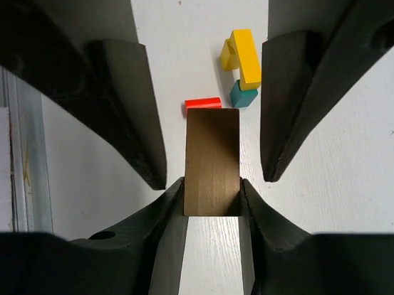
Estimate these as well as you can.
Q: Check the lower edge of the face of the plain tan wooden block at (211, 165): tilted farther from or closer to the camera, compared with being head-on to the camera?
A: Closer to the camera.
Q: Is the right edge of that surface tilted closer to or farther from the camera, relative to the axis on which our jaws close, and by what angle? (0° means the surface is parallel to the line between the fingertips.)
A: Farther from the camera by 5 deg.
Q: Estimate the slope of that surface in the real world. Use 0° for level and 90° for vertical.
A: 6 deg.
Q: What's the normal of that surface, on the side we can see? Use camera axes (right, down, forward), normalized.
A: [-0.01, -0.23, -0.97]
